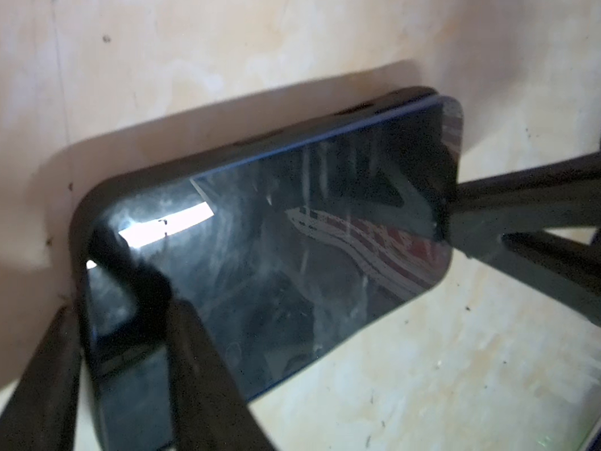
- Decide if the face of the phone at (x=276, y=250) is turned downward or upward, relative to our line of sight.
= downward
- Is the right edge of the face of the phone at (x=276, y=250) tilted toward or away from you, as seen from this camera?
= away from me
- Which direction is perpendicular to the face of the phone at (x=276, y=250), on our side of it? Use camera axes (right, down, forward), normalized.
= [0.72, 0.35, -0.60]
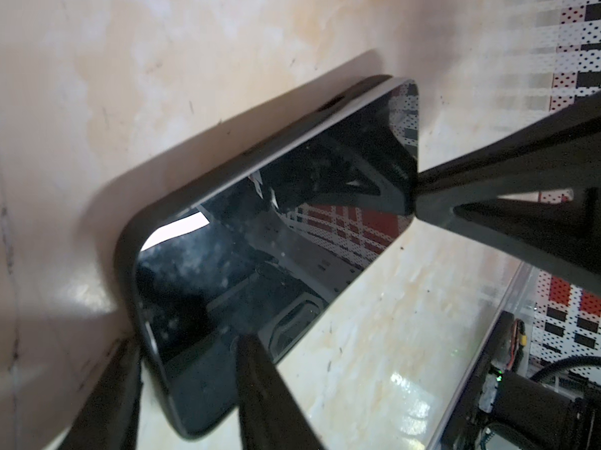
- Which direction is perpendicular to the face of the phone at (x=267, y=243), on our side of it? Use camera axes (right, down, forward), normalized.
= [0.78, 0.25, -0.57]
